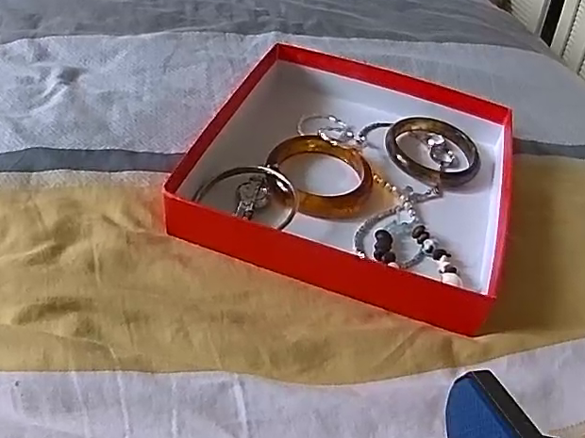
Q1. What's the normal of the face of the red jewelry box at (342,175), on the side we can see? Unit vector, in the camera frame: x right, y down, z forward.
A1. x=0.14, y=-0.70, z=-0.71

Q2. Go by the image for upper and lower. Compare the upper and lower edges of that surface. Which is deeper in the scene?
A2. Upper.

